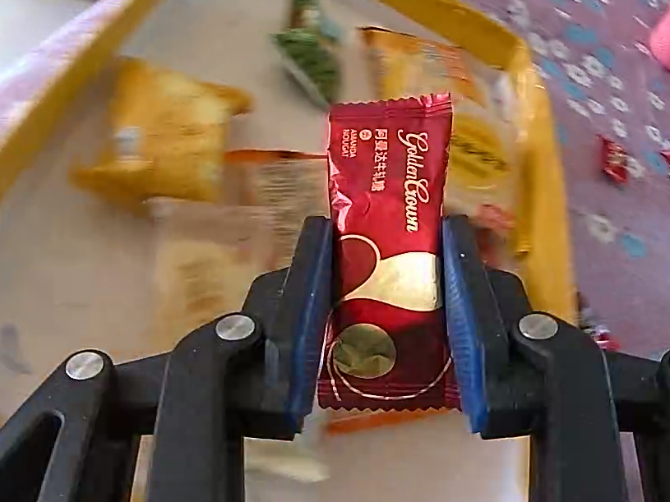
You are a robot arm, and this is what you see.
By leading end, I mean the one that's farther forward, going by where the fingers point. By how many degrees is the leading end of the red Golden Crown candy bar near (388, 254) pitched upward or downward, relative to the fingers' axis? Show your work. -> Ends: upper (384, 92); lower (392, 413)
Axis, lower to upper (right, down, forward): (0.02, -0.97, 0.26)
Fingers: (0.08, -0.53, 0.84)
Result: 43 deg upward
